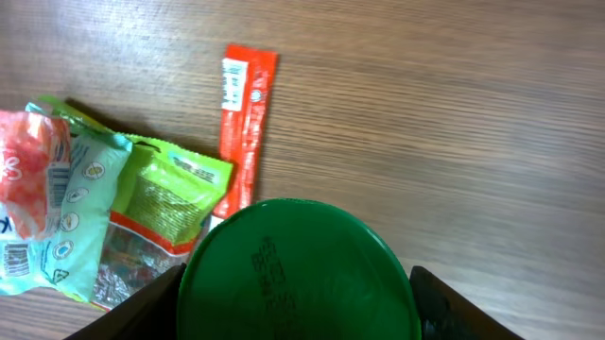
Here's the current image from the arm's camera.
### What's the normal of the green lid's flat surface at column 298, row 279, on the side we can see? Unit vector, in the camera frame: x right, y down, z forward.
x=0.05, y=-0.28, z=-0.96

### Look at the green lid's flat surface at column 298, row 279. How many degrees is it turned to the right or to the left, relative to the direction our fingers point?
Right by 3°.

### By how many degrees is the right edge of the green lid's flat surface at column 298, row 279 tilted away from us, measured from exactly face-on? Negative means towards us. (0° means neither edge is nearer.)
2

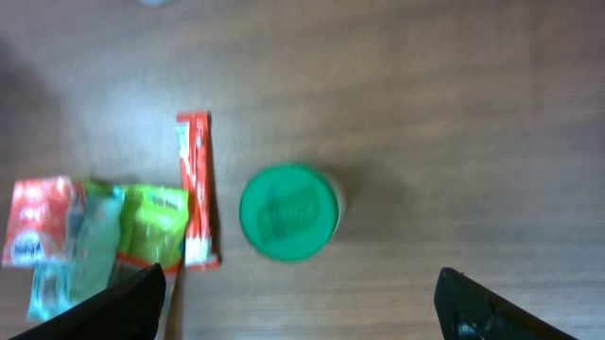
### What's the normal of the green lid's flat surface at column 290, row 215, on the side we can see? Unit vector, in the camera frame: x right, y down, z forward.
x=-0.23, y=-0.08, z=-0.97

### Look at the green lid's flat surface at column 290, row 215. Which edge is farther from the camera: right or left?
Left.

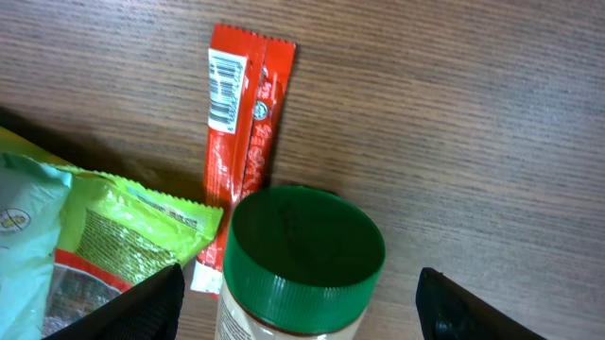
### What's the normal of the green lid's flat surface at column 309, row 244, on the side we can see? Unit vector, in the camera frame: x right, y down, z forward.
x=0.17, y=-0.85, z=-0.49

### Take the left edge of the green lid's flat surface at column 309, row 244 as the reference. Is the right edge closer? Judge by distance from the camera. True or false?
False.

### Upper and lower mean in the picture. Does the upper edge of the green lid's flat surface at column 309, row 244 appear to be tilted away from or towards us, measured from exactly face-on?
Away.

